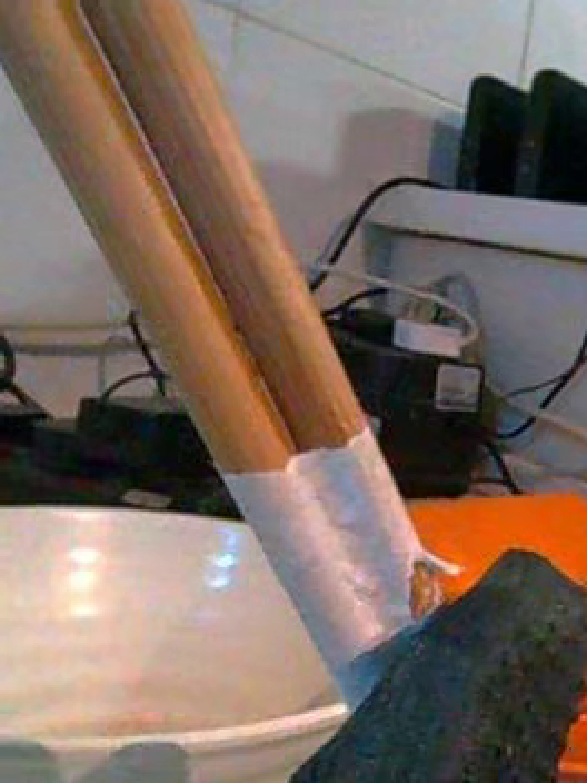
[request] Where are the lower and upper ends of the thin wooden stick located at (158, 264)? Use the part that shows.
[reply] (268, 471) and (14, 1)
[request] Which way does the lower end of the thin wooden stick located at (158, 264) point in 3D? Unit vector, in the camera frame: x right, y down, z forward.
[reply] [0.40, 0.91, 0.12]
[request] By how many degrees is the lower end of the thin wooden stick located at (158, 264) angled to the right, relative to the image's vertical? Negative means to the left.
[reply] 28
